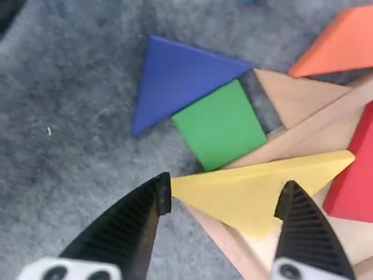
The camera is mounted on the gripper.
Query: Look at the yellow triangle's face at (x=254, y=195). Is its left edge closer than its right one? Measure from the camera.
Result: Yes.
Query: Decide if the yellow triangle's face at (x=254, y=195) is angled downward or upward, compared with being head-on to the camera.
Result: Down.
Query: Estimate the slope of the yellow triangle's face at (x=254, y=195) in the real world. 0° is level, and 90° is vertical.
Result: 13 degrees.
